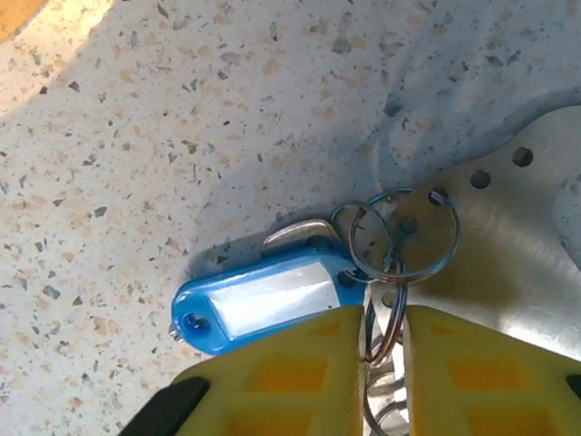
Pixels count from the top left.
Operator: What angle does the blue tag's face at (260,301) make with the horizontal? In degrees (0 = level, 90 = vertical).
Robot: 11 degrees.
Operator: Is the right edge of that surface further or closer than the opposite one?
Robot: Closer.
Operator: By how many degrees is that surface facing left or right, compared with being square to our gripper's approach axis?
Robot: 1 degree left.
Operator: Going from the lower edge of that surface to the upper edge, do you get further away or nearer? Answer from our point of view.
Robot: Nearer.
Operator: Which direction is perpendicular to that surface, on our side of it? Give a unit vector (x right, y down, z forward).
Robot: (-0.20, 0.43, -0.88)
